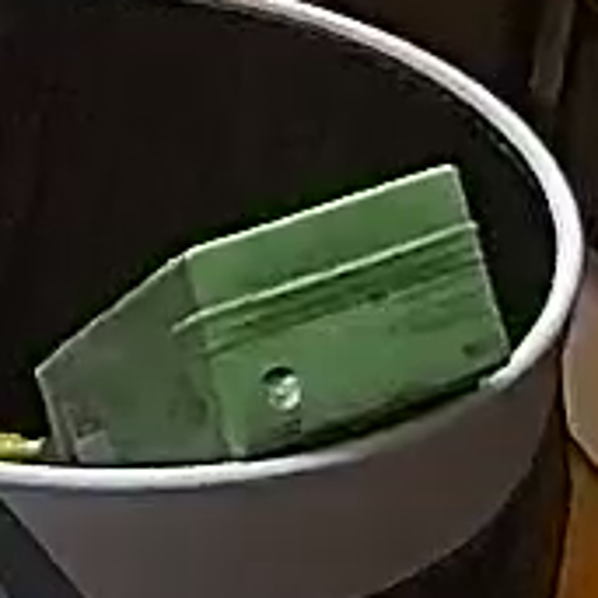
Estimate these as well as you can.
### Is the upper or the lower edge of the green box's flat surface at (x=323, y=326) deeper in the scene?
upper

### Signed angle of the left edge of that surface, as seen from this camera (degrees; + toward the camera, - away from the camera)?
21

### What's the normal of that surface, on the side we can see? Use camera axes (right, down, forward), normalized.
x=0.31, y=-0.42, z=-0.85

